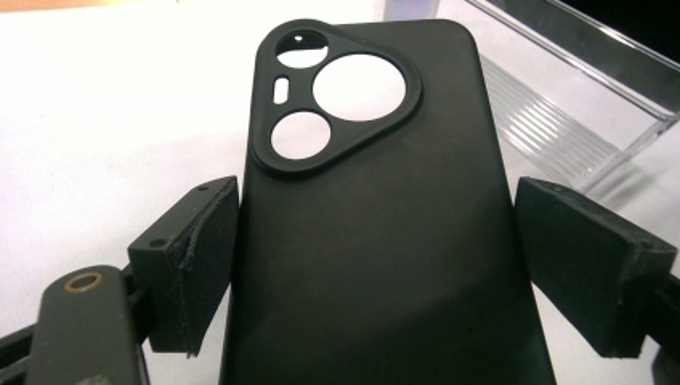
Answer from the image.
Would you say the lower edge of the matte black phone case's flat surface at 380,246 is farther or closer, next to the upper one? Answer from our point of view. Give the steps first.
Normal (right, down, forward): (-0.07, -0.37, -0.93)
Result: Closer

